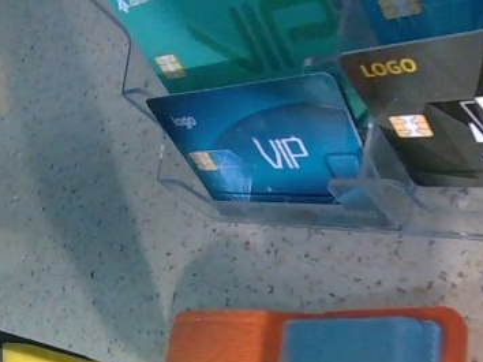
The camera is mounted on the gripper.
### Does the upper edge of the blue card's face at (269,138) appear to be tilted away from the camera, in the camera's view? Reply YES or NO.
NO

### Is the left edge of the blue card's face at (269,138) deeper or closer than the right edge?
Deeper

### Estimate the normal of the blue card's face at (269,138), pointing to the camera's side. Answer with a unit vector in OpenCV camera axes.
(-0.56, 0.64, -0.52)

